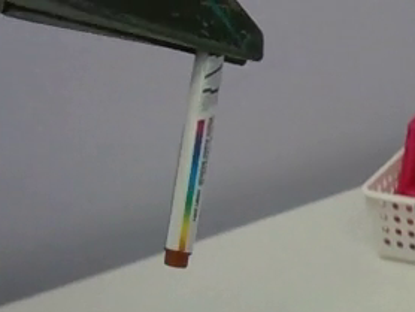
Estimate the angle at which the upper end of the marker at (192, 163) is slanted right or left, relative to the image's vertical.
9 deg right.
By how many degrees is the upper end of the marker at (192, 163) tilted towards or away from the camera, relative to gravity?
25 deg away from the camera.
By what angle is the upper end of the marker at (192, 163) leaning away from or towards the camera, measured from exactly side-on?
3 deg away from the camera.
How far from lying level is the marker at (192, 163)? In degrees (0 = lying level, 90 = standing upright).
57 deg.
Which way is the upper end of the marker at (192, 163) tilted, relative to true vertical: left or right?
Right.
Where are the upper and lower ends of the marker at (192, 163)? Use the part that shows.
(210, 54) and (176, 267)
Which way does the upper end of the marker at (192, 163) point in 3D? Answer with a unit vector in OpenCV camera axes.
[0.21, -0.98, 0.06]
